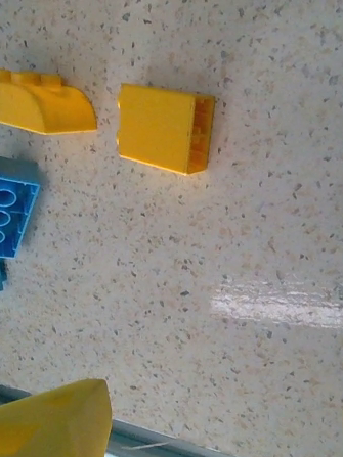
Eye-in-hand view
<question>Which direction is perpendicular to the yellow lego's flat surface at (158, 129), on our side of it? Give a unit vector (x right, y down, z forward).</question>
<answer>[-0.60, 0.24, -0.76]</answer>
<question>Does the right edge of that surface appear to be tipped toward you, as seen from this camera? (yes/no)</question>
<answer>yes</answer>
